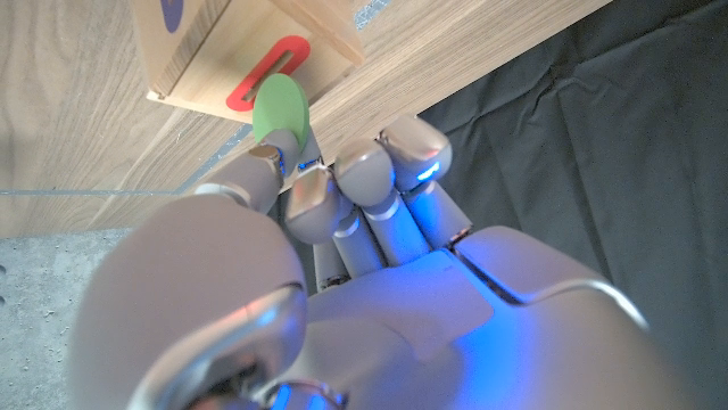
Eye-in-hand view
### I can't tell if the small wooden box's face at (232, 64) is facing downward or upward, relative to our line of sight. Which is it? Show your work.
Normal (right, down, forward): (0.32, 0.93, -0.16)
Result: Down.

